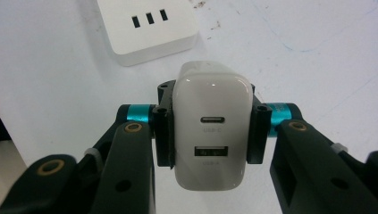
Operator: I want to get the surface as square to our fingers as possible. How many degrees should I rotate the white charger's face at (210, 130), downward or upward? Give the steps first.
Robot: Normal (right, down, forward): (-0.02, 0.29, -0.96)
Fingers: (-0.01, -0.31, 0.95)
Result: turn it 1° down
